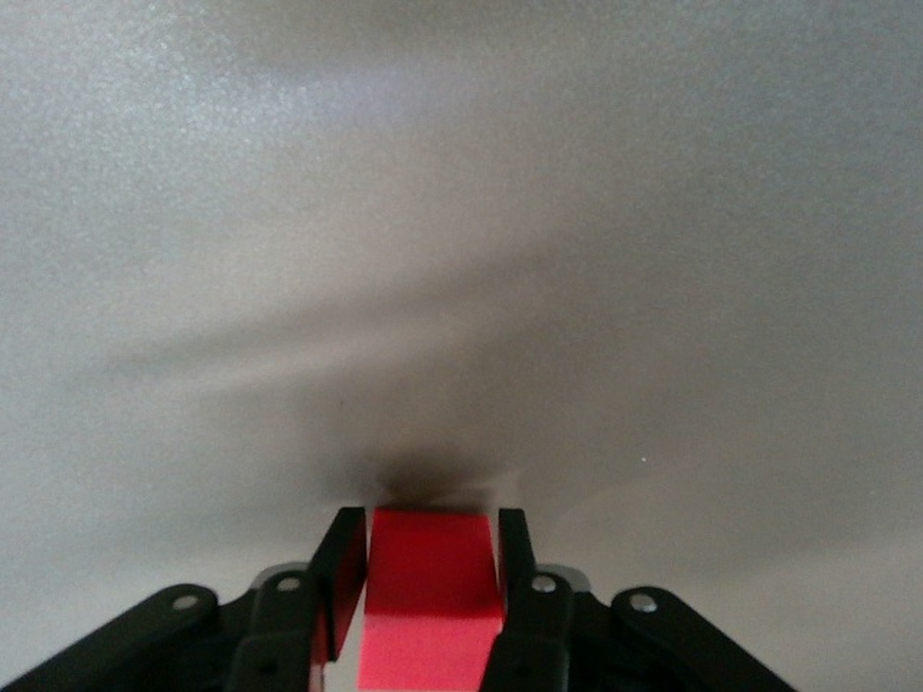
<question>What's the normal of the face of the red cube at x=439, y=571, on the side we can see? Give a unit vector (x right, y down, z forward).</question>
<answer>x=0.08, y=-0.85, z=-0.52</answer>
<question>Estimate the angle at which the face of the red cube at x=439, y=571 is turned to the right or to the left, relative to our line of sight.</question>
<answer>4° to the right</answer>
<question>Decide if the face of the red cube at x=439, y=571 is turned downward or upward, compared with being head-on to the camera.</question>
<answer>Upward</answer>
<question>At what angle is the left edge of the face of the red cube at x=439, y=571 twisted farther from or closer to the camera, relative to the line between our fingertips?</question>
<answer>6° closer to the camera</answer>
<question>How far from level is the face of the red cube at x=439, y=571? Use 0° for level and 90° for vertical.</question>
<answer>89°</answer>
